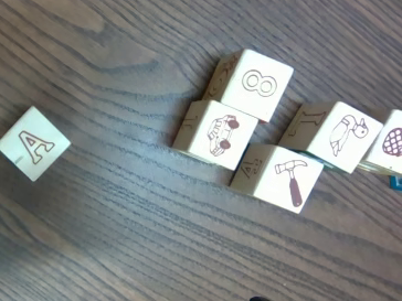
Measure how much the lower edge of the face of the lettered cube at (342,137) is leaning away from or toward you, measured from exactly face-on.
Away from me by 3 degrees.
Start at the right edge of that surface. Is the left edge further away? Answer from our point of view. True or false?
False.
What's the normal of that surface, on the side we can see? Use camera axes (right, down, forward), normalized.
x=0.37, y=0.05, z=-0.93
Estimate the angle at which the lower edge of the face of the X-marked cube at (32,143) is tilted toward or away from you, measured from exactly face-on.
Away from me by 3 degrees.
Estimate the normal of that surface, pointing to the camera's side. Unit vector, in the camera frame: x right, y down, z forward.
x=0.40, y=0.08, z=-0.91
